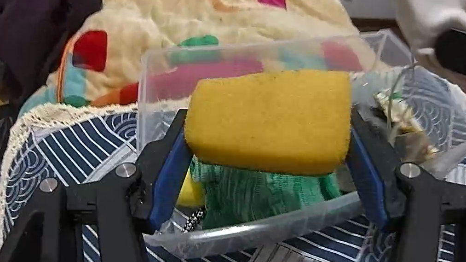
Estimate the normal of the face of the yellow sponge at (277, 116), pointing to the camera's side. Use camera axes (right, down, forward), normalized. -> [-0.09, -0.30, -0.95]
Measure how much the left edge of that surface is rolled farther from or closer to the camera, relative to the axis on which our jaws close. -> 1° closer to the camera.
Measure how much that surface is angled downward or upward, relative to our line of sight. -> 20° upward.
